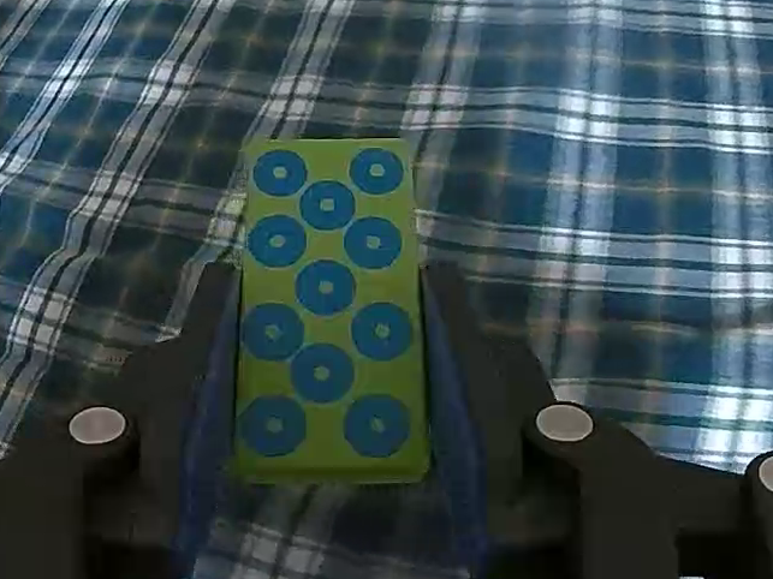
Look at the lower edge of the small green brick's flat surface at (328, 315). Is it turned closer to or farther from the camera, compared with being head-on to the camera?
Closer
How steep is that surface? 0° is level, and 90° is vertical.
11 degrees
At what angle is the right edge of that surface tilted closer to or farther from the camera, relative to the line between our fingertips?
Closer by 2 degrees
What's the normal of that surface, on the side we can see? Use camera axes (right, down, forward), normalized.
(0.03, -0.36, -0.93)
